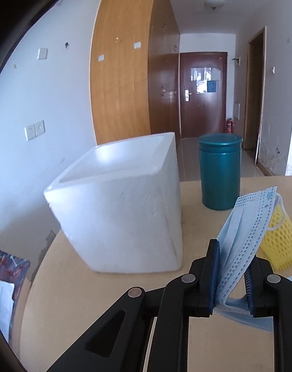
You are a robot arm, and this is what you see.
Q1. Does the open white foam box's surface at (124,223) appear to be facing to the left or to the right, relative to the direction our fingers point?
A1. Right

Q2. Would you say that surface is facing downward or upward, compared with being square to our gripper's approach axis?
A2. Down

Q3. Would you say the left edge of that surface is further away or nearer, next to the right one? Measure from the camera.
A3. Further away

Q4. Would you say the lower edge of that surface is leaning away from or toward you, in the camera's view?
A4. Away

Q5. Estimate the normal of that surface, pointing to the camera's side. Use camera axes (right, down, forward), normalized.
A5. x=-0.19, y=0.49, z=-0.85

